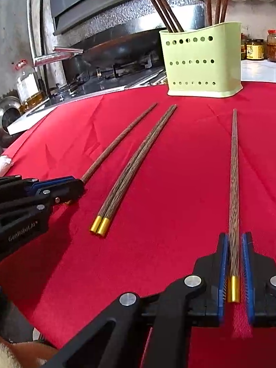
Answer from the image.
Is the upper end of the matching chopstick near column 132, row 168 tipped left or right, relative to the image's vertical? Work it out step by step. Ends: upper column 175, row 105; lower column 96, row 235
Result: right
